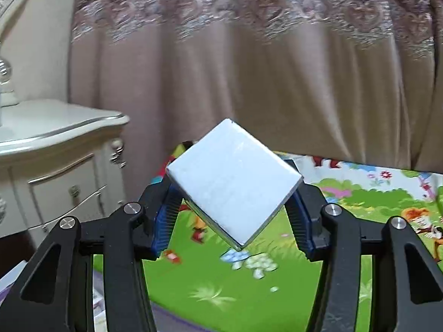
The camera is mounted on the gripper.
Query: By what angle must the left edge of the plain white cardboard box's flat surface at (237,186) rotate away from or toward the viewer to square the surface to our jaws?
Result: Turn it 1° toward the viewer
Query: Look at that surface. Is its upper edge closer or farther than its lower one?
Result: Farther
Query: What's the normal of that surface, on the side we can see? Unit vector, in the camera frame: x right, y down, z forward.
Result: x=-0.04, y=-0.35, z=-0.94
